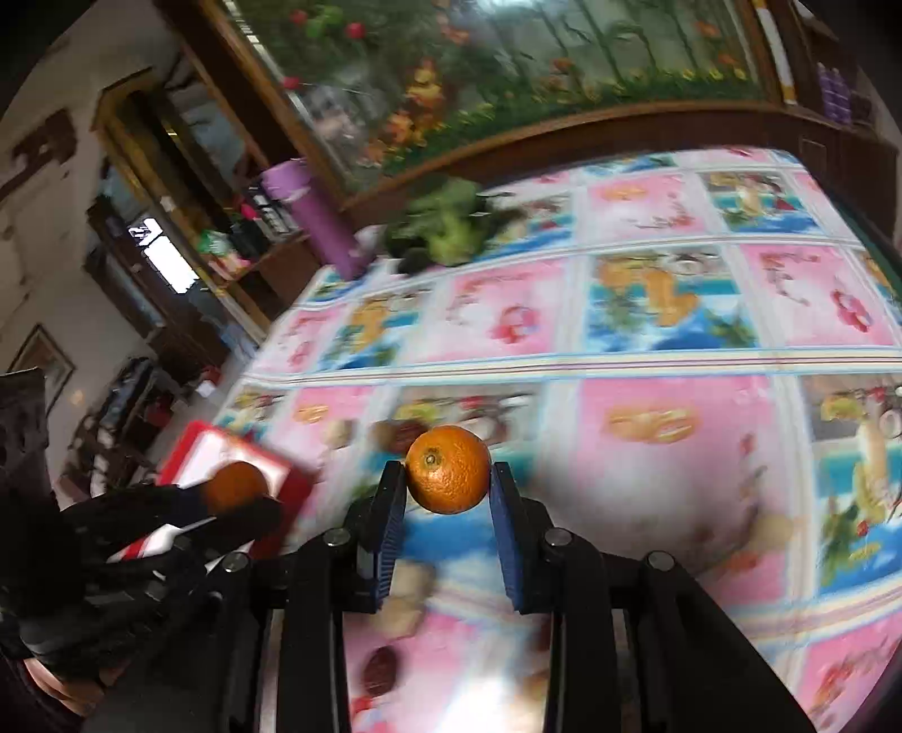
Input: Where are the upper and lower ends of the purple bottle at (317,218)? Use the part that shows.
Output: (276,161) and (358,275)
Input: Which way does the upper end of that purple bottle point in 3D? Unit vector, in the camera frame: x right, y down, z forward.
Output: (-0.43, -0.65, -0.63)
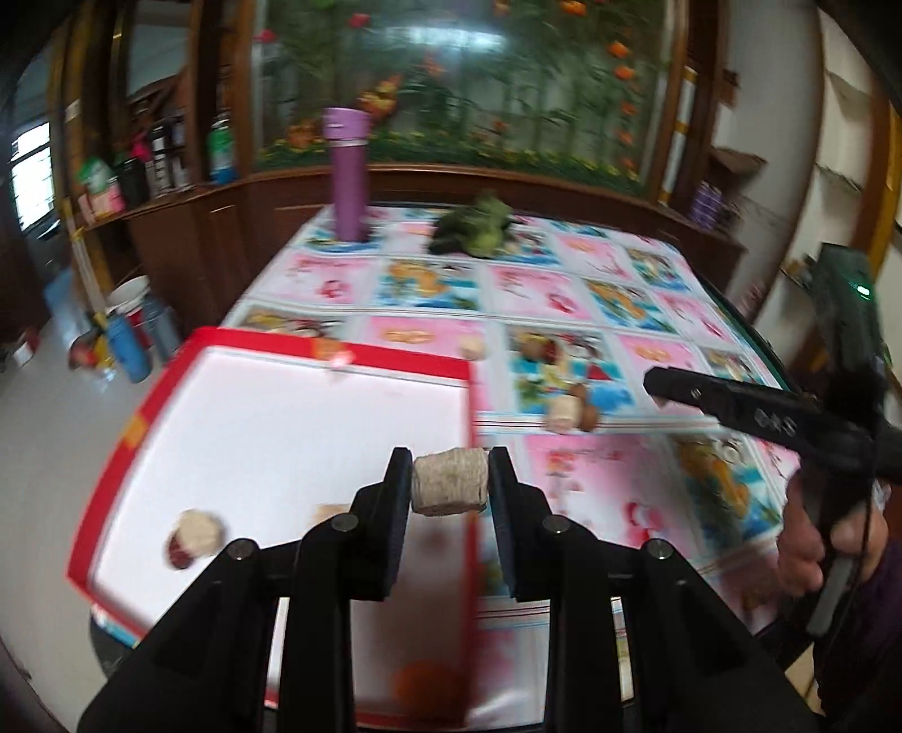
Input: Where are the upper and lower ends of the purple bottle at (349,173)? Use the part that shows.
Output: (349,105) and (351,242)
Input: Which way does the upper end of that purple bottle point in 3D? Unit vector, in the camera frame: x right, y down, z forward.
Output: (0.09, -0.72, -0.69)
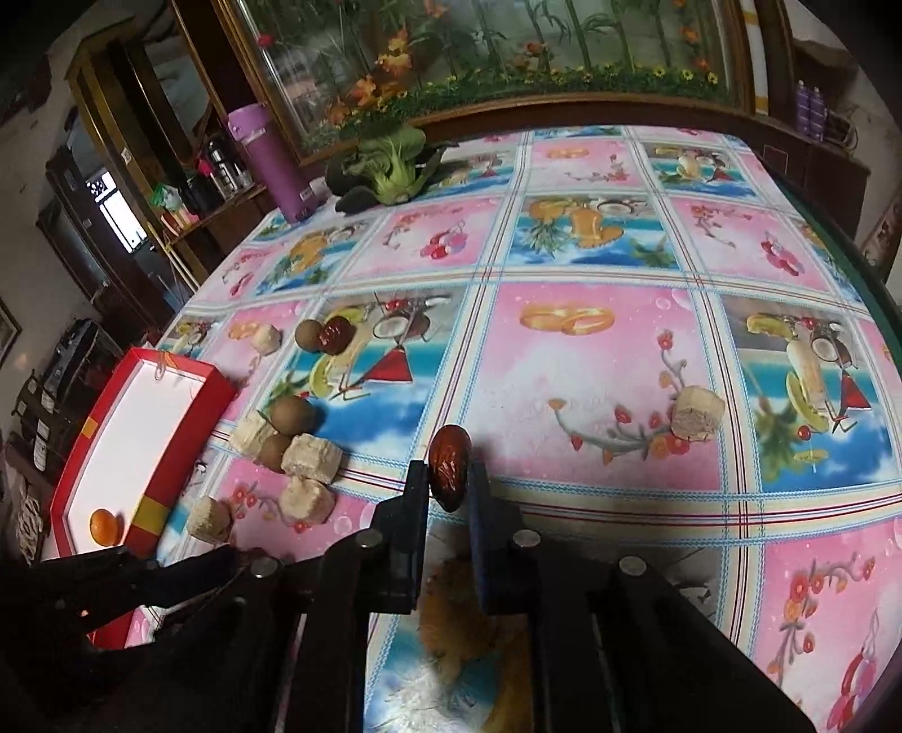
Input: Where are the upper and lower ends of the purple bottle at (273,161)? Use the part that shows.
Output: (242,105) and (306,218)
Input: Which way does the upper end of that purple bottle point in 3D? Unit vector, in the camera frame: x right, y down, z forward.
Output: (-0.29, -0.62, -0.73)
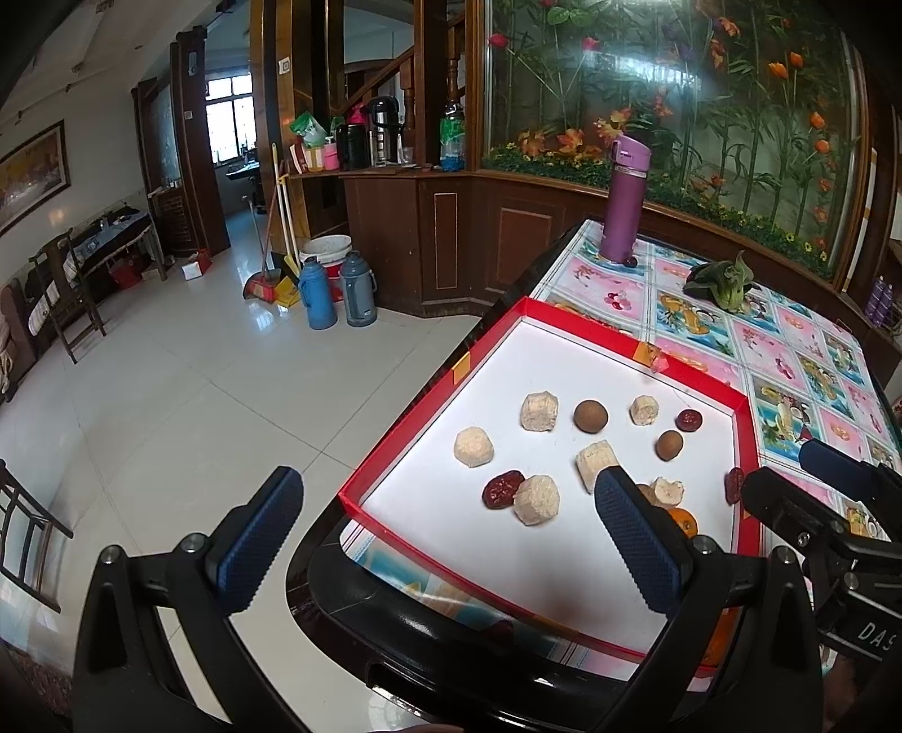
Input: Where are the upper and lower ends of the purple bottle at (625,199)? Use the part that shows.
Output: (634,138) and (613,261)
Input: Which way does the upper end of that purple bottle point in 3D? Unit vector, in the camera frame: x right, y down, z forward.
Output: (-0.01, -0.76, -0.65)
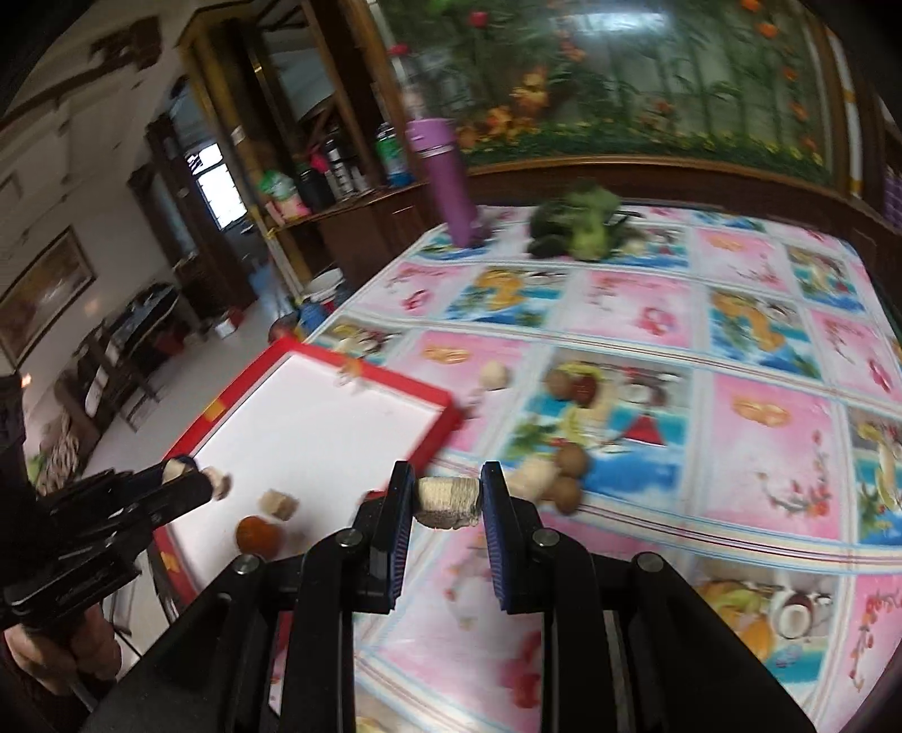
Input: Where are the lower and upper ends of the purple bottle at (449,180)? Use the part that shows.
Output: (469,246) and (428,115)
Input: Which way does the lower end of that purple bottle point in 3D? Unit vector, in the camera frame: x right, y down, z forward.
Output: (0.27, 0.72, 0.64)
